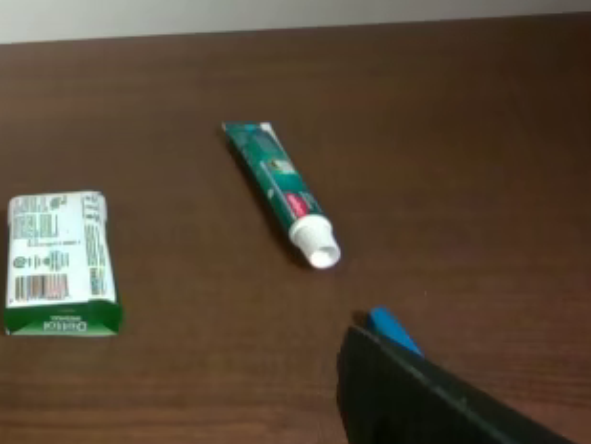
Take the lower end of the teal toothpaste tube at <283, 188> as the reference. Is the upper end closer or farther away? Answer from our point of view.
Farther away.
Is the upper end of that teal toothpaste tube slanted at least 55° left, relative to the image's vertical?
No.
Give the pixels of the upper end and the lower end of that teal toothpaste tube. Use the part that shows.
<238, 115> and <331, 266>
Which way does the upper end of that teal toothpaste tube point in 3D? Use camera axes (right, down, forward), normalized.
x=-0.32, y=-0.60, z=0.73
